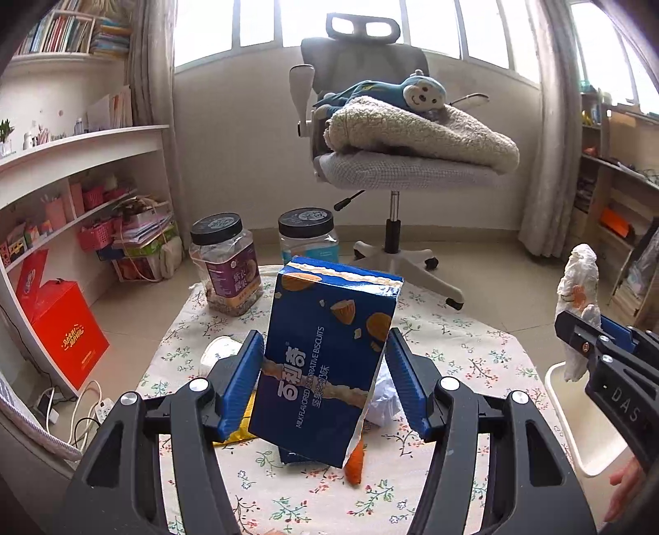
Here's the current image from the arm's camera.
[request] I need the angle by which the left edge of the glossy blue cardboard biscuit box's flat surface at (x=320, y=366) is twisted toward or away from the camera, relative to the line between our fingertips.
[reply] 15 deg away
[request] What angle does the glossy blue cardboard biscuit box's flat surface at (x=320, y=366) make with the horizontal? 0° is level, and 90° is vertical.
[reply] 57 deg
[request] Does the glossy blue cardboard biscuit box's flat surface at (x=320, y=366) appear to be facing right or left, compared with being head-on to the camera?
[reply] Left
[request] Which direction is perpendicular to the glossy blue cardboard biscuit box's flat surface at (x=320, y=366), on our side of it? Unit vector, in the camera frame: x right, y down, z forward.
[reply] [-0.22, -0.07, -0.97]
